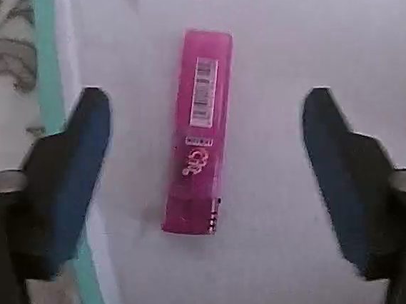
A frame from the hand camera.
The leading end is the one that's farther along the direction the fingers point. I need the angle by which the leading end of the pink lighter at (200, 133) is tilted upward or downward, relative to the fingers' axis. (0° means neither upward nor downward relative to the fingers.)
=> 50° up
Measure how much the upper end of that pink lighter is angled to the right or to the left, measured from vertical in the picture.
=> 5° right
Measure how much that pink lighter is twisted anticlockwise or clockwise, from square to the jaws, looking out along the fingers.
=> 6° clockwise
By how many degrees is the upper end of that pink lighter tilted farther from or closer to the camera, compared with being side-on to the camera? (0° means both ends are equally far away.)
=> 5° farther
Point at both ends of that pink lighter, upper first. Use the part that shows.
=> (208, 30) and (191, 235)
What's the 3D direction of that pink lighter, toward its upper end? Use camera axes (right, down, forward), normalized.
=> (0.08, -1.00, 0.04)
